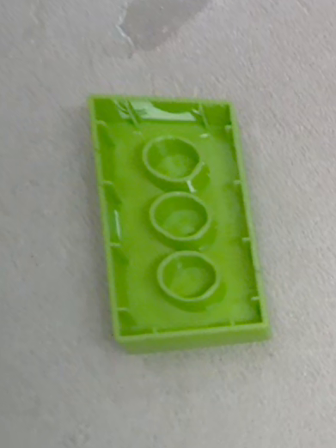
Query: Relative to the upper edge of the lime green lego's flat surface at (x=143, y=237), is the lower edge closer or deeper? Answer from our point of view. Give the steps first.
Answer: Normal (right, down, forward): (-0.20, -0.46, -0.86)
Result: closer
